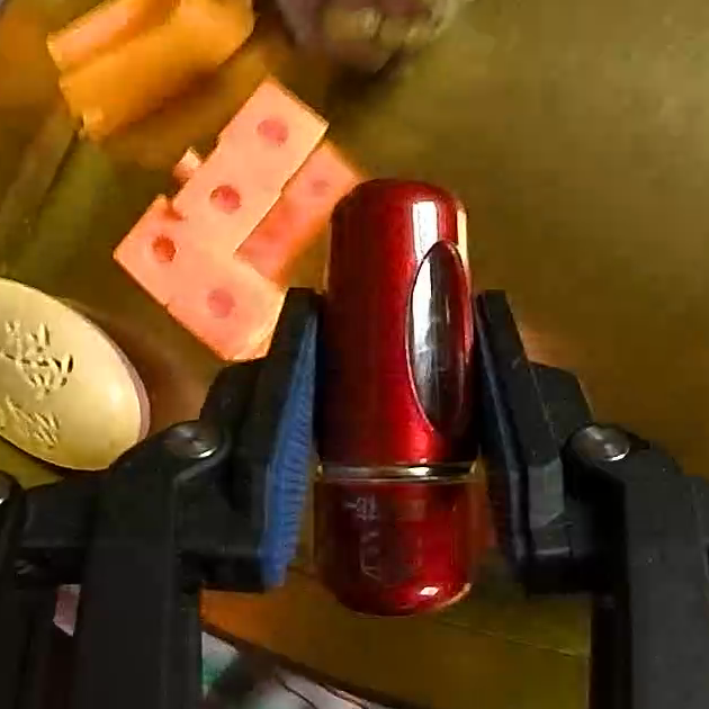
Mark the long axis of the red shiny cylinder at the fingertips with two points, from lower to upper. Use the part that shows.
(391, 615) and (396, 180)
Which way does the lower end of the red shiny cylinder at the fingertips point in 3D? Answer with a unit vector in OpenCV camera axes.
x=-0.03, y=0.99, z=-0.11
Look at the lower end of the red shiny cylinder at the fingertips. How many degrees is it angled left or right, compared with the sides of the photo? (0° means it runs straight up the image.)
1 degree left
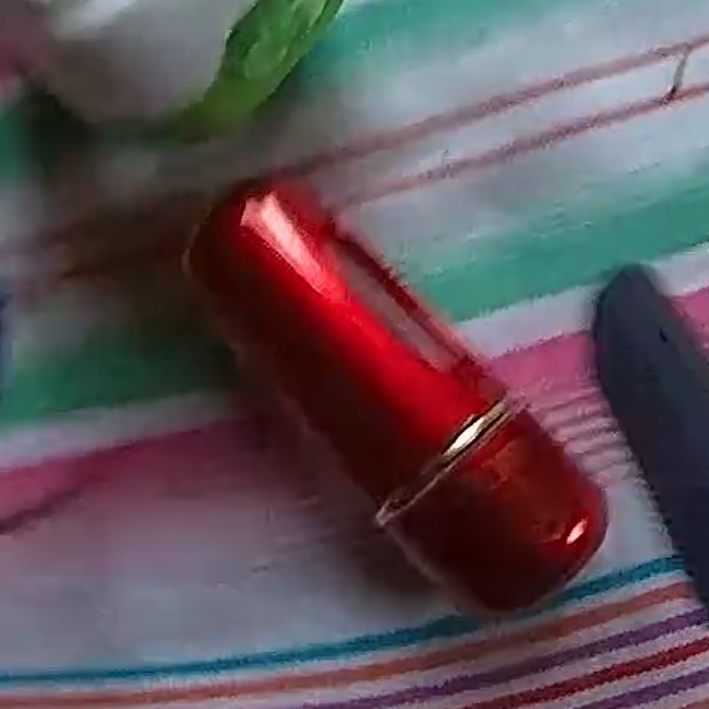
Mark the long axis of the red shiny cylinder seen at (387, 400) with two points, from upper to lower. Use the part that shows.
(226, 197) and (555, 595)
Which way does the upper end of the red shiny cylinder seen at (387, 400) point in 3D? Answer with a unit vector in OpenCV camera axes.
x=-0.61, y=-0.77, z=0.17
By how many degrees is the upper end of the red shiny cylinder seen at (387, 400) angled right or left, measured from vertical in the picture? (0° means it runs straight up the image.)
40 degrees left
